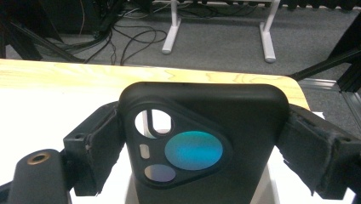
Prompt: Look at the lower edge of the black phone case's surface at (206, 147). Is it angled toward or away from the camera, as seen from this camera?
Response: Away

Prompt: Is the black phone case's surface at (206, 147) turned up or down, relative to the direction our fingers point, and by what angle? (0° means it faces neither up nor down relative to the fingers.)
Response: 7° down

